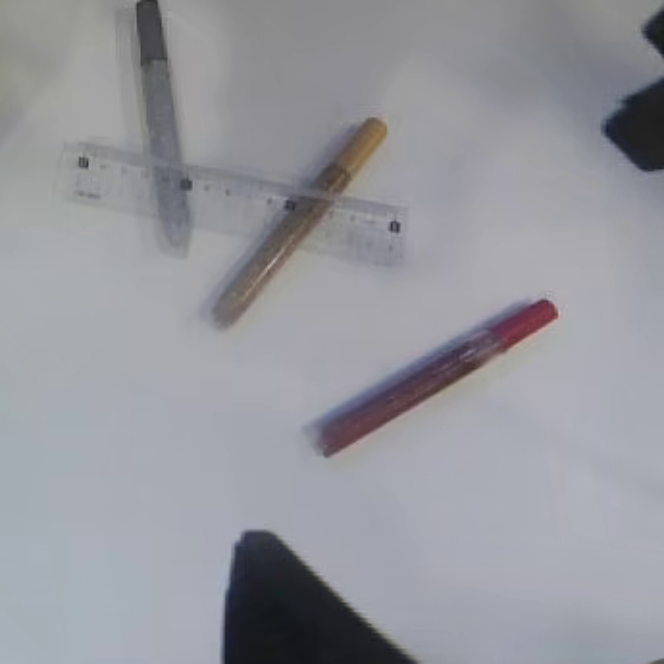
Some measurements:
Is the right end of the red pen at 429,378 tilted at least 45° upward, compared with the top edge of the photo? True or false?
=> False.
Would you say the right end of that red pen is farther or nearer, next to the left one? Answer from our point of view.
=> Farther.
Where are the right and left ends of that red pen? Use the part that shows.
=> 553,304 and 316,445
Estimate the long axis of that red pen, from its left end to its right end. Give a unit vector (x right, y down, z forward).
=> (0.80, -0.49, 0.35)
